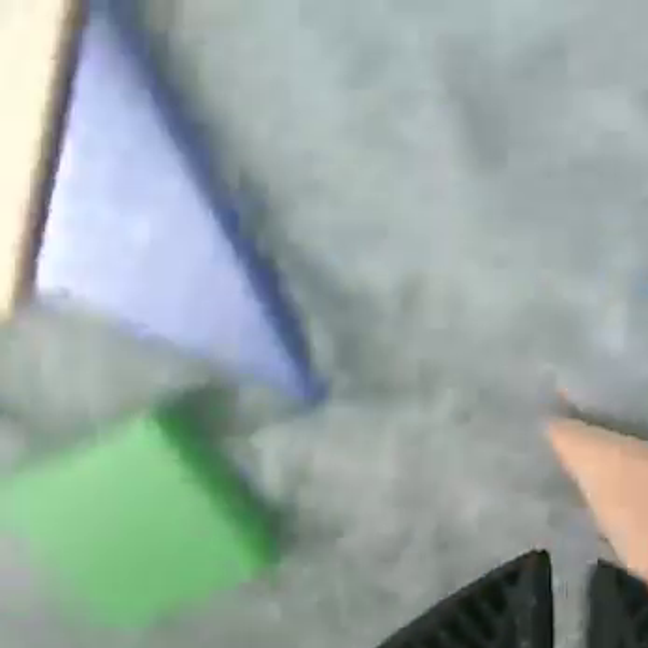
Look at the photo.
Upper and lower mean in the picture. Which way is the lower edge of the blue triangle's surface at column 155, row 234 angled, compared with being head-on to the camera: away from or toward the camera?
away

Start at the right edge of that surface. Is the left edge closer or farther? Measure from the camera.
farther

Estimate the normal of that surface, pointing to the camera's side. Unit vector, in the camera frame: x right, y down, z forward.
(-0.24, 0.29, -0.93)

